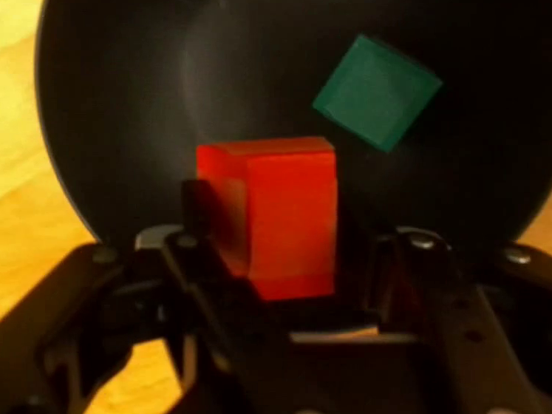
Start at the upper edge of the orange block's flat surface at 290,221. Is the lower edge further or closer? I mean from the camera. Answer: further
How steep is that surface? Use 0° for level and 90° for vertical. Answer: 26 degrees
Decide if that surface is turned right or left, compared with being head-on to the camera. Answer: right
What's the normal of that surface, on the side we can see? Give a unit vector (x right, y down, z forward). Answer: [0.31, 0.17, -0.93]
